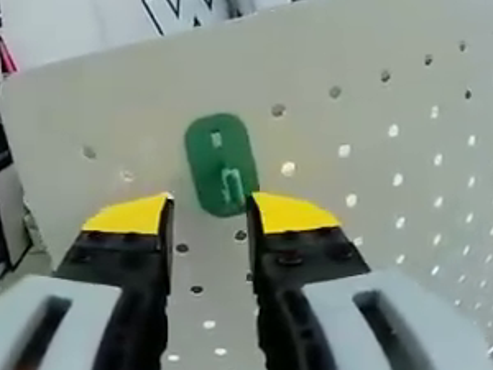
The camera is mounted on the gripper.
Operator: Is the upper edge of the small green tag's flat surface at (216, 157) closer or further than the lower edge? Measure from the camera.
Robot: Closer.
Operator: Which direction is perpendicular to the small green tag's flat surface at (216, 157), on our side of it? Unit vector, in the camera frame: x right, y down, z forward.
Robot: x=0.15, y=0.36, z=-0.92
